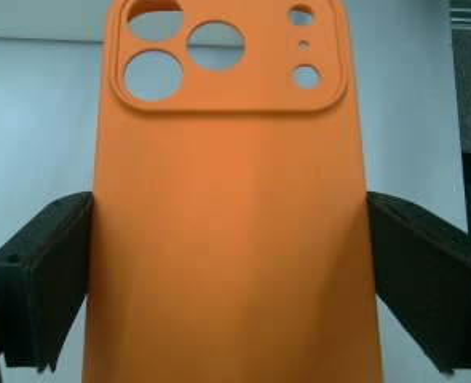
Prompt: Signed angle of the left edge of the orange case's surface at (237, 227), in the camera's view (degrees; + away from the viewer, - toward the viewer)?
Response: -7

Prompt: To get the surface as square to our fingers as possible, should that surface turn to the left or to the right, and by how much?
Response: 0°

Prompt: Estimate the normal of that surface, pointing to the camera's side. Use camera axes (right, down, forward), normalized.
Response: [0.12, -0.20, -0.97]

